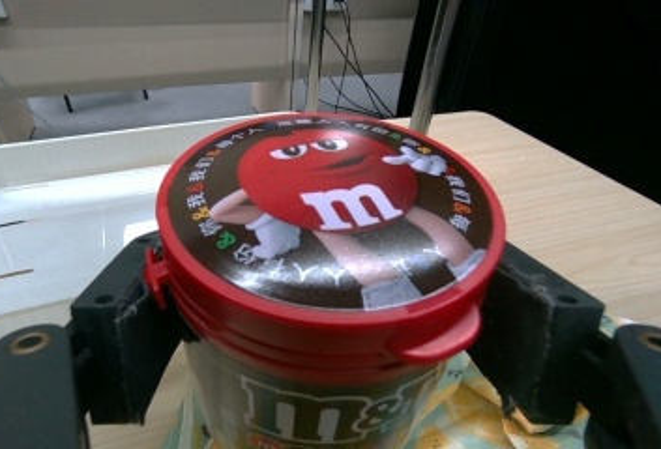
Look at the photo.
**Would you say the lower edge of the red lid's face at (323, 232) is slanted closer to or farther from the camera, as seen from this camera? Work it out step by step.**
Normal (right, down, forward): (0.09, -0.76, -0.64)
Result: closer

